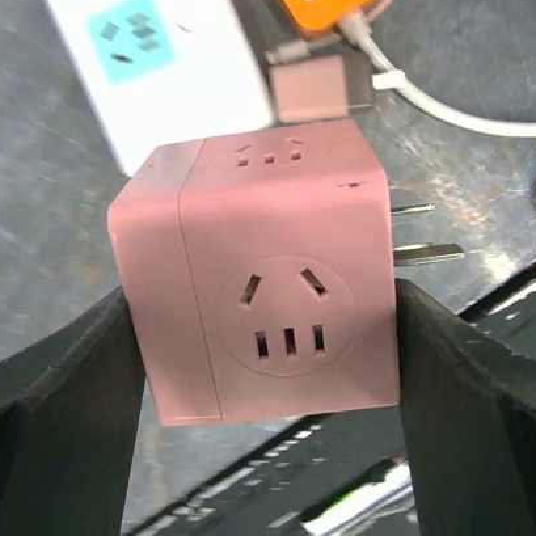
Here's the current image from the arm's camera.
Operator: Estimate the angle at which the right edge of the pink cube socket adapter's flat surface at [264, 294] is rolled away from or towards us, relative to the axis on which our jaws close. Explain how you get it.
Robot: Normal (right, down, forward): [-0.02, 0.34, -0.94]
Line between the fingertips: [1.00, -0.01, -0.02]
Result: 0°
